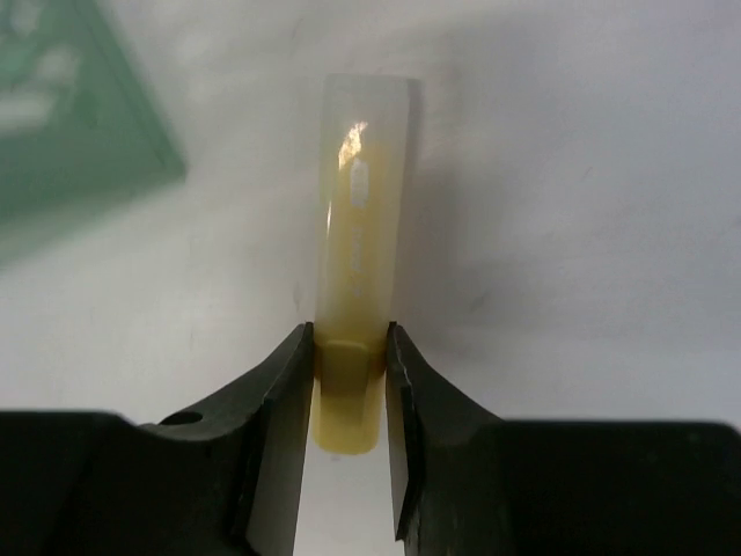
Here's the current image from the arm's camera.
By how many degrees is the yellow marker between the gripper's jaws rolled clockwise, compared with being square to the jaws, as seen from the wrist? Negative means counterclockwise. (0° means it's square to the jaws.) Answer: 5
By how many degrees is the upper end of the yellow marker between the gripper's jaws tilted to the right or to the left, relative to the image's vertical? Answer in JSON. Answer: {"direction": "right", "degrees": 4}
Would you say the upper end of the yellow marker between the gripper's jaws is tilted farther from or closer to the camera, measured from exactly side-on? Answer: Closer
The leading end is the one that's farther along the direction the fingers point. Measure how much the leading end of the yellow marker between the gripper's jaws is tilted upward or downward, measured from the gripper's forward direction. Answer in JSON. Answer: {"direction": "up", "degrees": 49}
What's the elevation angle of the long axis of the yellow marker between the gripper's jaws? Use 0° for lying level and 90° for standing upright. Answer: 13°
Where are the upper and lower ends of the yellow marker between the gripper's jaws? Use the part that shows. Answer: 370,75 and 343,453
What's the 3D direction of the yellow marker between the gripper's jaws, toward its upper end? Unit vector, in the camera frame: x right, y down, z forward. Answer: x=0.07, y=-0.99, z=-0.15
